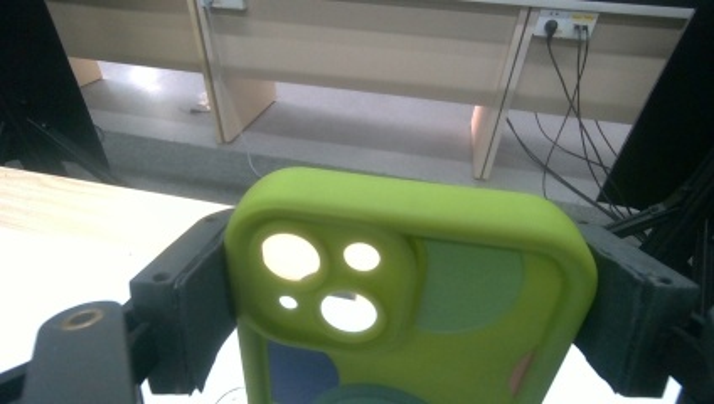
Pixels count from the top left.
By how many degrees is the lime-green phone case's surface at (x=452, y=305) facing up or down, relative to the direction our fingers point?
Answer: down by 4 degrees
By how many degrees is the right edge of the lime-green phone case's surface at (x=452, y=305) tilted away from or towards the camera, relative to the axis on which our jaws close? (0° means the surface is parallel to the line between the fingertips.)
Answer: towards the camera by 6 degrees
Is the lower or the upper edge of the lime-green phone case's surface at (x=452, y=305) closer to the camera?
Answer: the upper edge
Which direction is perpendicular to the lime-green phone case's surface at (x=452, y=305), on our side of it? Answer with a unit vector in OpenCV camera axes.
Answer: (-0.10, 0.37, -0.92)
